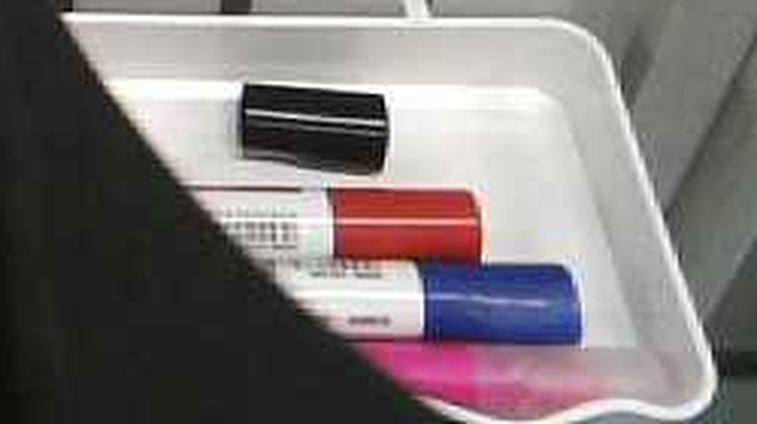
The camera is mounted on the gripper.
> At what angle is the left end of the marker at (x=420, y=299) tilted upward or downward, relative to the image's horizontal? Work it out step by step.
Ends: left (x=268, y=291); right (x=580, y=307)
Result: up by 3 degrees
